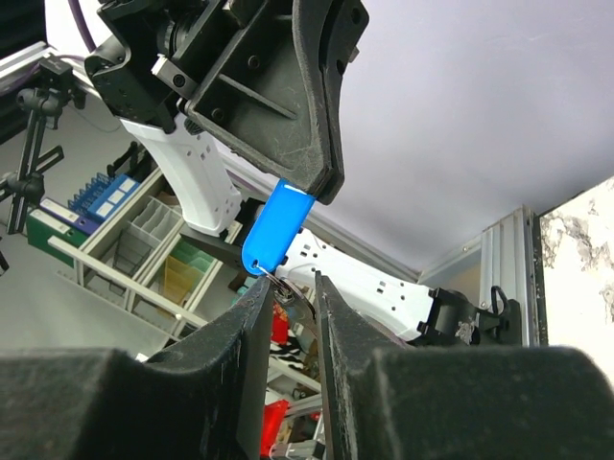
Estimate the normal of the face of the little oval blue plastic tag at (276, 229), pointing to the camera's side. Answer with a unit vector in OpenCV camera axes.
[-0.48, -0.36, -0.80]
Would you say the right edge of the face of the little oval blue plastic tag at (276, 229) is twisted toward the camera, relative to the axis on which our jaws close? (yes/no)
yes
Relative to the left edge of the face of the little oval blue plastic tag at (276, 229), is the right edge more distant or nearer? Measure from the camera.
nearer
